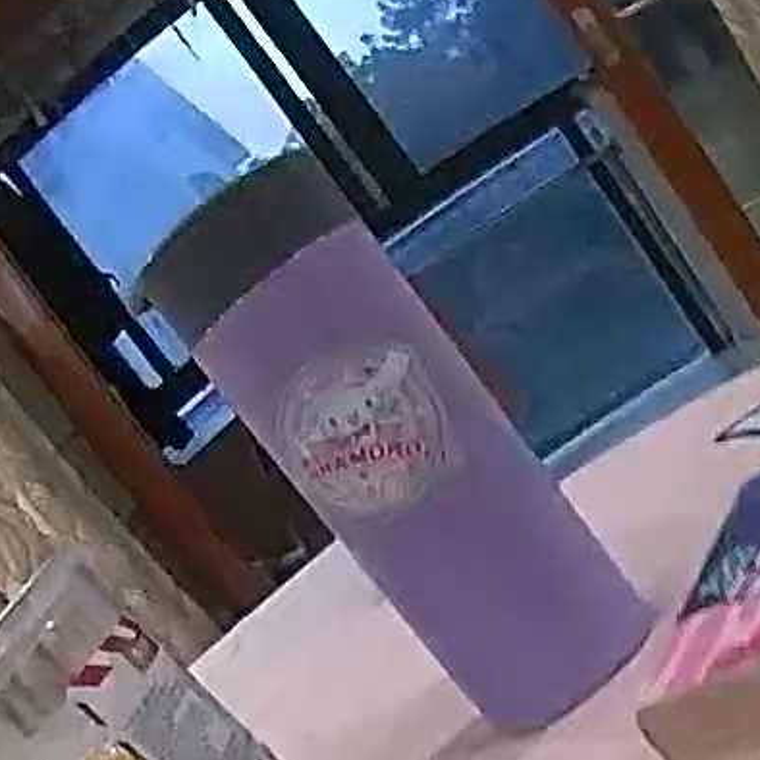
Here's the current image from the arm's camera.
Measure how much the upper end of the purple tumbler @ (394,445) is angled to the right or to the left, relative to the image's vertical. 38° to the left
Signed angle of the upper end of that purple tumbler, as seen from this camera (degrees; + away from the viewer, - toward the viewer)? -3
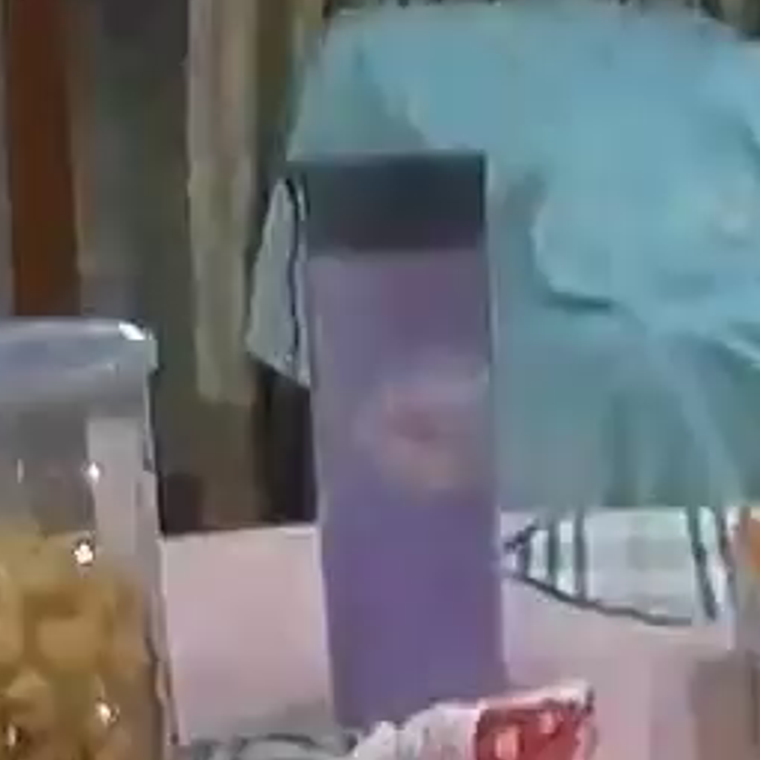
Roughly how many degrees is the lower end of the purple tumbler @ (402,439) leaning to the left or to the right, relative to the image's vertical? 3° to the right
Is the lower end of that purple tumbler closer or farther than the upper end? Farther
